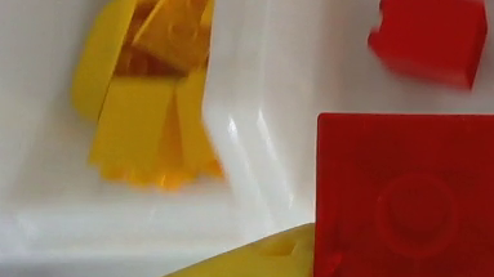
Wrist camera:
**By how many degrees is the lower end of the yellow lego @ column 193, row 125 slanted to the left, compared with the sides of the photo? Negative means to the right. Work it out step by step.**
Ends: lower column 200, row 179; upper column 186, row 71
Result: -8

